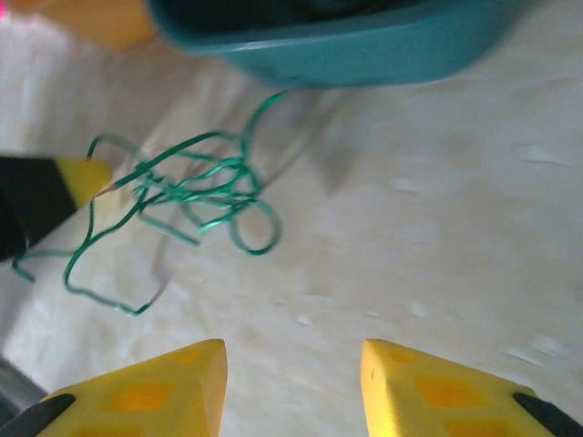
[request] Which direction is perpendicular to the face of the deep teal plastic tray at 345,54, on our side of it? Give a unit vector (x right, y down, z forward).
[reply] x=-0.03, y=0.99, z=0.12
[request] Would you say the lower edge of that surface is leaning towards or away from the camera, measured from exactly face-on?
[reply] Away
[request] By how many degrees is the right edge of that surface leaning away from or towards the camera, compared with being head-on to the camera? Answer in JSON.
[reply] {"direction": "towards", "degrees": 3}
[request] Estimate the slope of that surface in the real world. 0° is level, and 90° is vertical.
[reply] 78 degrees
